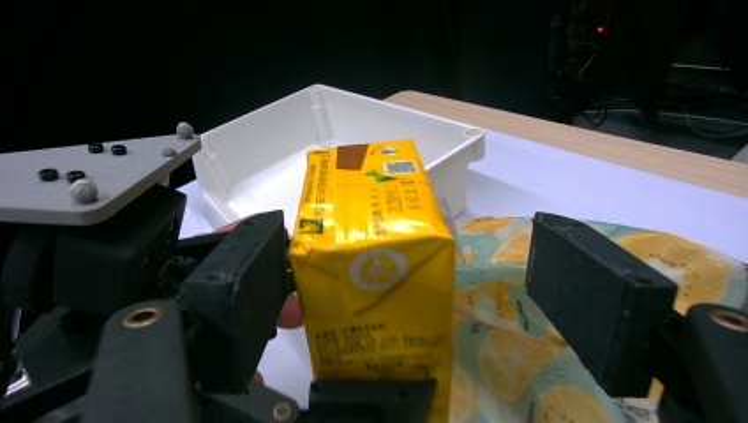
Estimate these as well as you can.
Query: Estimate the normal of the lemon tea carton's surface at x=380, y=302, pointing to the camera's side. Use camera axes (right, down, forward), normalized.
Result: [0.03, 0.40, -0.92]
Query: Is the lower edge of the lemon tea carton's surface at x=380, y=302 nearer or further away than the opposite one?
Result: further away
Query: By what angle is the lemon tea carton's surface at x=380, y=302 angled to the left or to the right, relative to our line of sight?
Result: to the right by 3°
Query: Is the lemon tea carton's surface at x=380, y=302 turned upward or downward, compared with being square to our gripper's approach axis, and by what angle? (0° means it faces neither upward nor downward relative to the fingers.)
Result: downward by 6°
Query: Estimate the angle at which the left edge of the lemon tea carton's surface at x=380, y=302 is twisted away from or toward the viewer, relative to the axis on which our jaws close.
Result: toward the viewer by 2°
